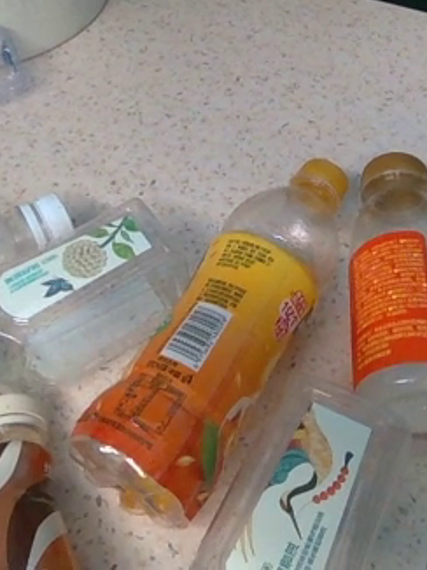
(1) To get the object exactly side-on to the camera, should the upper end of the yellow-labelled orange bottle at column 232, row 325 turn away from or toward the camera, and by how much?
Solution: Turn it 30° toward the camera
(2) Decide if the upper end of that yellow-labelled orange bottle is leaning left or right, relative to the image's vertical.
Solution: Right
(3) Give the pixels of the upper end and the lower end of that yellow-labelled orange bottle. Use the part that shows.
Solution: column 330, row 160 and column 122, row 507
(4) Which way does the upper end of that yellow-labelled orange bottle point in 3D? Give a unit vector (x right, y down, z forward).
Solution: (0.48, -0.72, 0.50)
